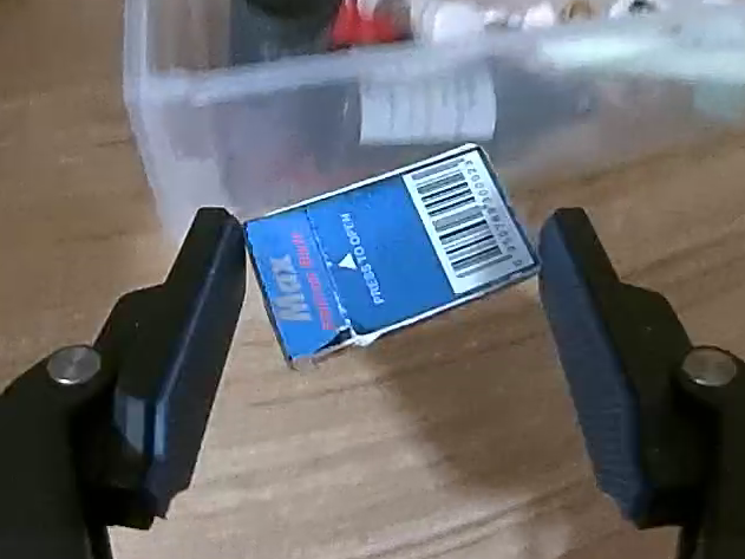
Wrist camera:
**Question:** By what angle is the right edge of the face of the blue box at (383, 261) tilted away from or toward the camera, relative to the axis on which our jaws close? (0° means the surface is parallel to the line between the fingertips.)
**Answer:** 2 degrees away

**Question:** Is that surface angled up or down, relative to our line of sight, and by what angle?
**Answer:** 20 degrees up

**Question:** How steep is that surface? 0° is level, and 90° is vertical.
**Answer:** 11 degrees

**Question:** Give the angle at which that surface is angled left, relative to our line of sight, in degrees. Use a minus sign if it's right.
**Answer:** -2

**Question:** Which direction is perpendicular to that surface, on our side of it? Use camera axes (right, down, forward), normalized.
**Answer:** [0.02, -0.32, -0.95]

